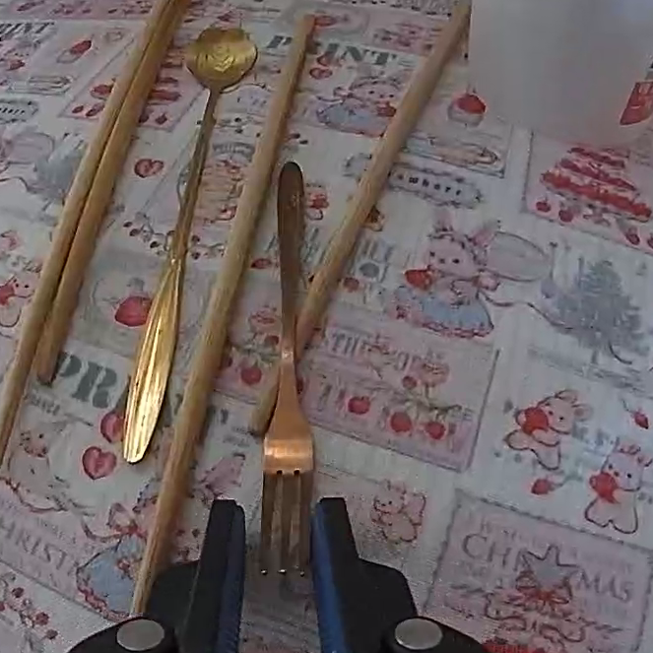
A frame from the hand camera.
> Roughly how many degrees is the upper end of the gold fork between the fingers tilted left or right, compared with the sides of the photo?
right by 1°
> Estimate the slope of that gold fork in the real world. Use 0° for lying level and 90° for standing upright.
2°
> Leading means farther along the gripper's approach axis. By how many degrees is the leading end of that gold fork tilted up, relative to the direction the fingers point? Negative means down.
44
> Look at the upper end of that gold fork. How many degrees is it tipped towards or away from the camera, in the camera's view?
away from the camera by 35°
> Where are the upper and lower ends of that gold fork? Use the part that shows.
<289, 161> and <285, 574>
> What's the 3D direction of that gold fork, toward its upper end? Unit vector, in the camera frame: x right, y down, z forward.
x=-0.03, y=-0.82, z=0.57
